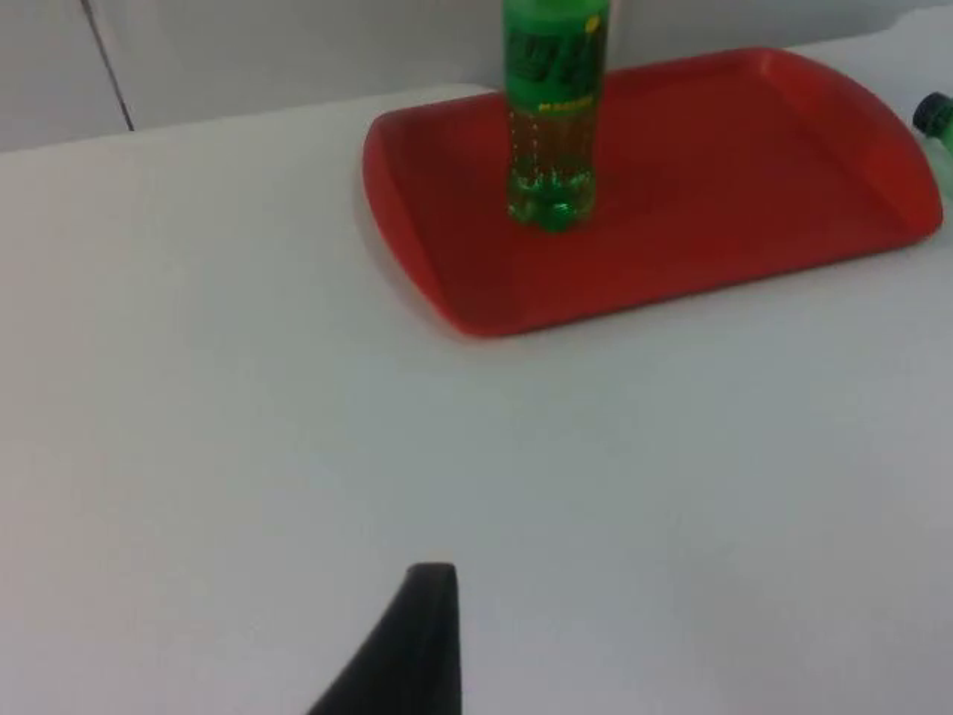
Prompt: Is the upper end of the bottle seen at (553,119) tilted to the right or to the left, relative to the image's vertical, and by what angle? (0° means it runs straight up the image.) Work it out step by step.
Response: Ends: upper (557,0); lower (549,230)
Result: 2° to the right

